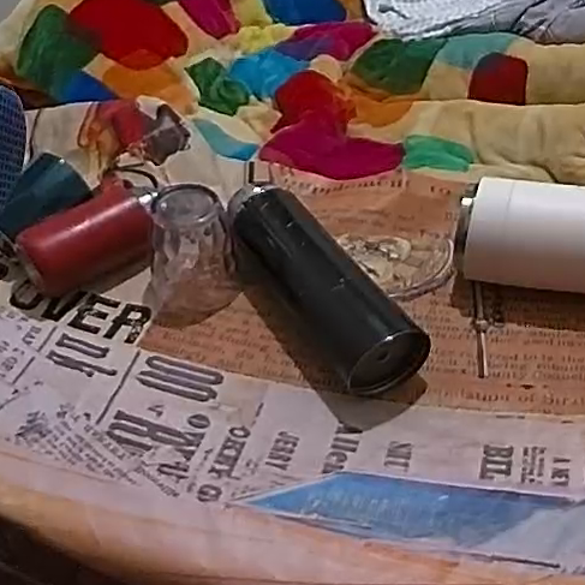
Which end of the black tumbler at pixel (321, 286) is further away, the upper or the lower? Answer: the upper end
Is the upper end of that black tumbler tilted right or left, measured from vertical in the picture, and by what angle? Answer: left by 37°
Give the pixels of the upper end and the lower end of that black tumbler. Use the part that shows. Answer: (247, 185) and (397, 384)
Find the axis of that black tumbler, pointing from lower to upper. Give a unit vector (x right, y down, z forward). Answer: (-0.43, -0.66, 0.62)
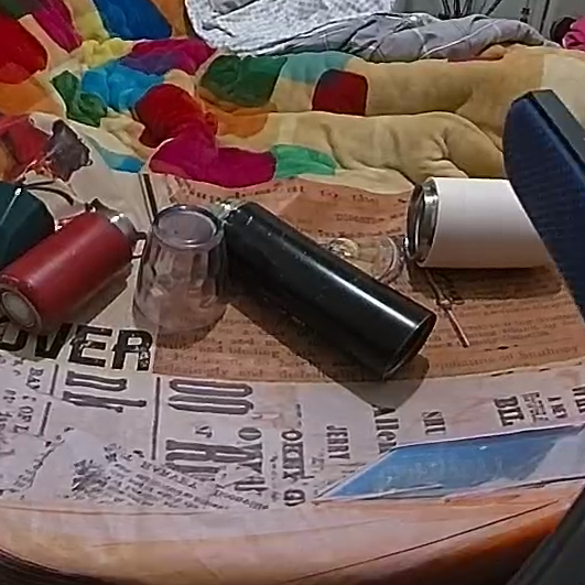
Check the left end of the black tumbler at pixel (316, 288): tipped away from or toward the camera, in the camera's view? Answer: away from the camera
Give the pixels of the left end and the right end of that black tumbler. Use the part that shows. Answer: (222, 215) and (414, 355)
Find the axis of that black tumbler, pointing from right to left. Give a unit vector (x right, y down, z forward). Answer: (-0.71, -0.59, 0.39)
